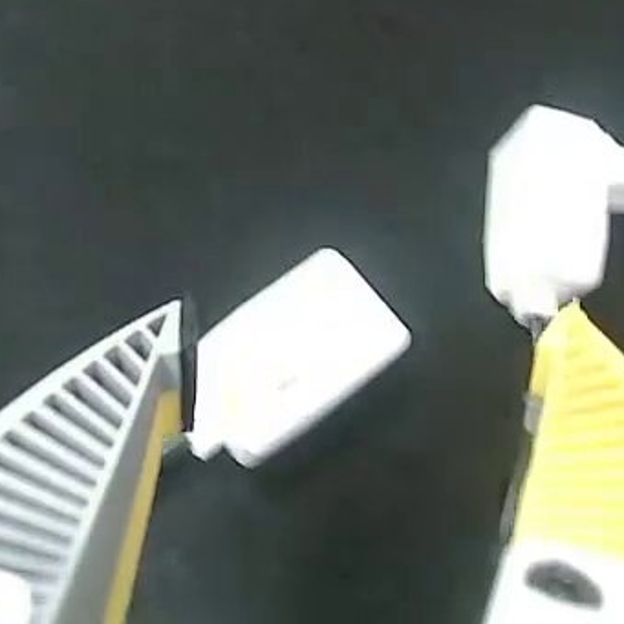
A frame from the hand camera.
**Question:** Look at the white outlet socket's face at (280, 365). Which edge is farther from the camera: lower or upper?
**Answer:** Upper

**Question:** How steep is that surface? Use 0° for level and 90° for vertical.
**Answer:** 6°

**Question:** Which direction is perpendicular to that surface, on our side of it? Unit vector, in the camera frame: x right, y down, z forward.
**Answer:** x=0.12, y=-0.32, z=-0.94

